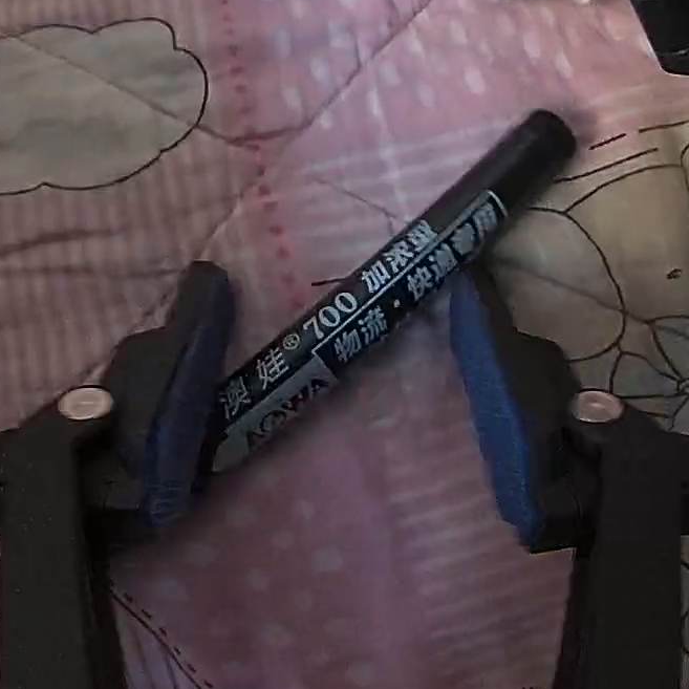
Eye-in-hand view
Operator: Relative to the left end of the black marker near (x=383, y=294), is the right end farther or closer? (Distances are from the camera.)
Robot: farther
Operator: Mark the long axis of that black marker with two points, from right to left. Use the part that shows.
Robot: (x=563, y=122) and (x=193, y=452)
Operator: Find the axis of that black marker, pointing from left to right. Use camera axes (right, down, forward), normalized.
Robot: x=0.74, y=-0.66, z=0.15
